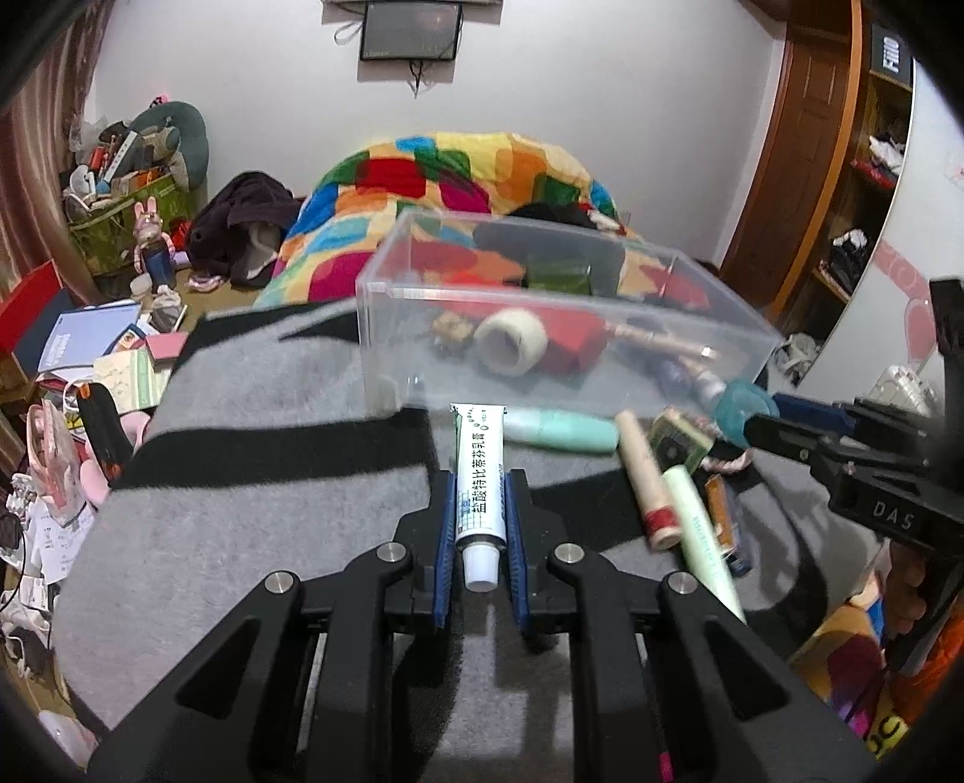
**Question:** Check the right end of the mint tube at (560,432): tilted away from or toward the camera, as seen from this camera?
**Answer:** Away

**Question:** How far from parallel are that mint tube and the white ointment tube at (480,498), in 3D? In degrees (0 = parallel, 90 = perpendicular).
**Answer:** 87 degrees

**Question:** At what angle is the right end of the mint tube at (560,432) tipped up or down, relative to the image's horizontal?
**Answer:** Down by 9 degrees

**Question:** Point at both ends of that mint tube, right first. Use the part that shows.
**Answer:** (619,441) and (502,423)

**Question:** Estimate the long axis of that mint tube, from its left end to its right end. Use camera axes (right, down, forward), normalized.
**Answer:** x=0.98, y=0.18, z=0.08

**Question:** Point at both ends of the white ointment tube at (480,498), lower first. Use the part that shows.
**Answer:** (482,592) and (479,403)

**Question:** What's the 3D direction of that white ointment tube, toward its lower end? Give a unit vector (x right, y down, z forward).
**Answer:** x=0.01, y=0.64, z=-0.77

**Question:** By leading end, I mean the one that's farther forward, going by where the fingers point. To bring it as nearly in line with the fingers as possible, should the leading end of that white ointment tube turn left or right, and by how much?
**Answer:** Turn it right by 1 degree

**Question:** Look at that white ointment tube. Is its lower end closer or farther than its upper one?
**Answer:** Closer

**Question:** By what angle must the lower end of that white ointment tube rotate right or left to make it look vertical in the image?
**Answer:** Turn it left by 1 degree

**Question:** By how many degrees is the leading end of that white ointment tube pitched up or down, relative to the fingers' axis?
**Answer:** Up by 24 degrees

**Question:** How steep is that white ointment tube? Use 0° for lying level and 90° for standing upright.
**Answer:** 0 degrees

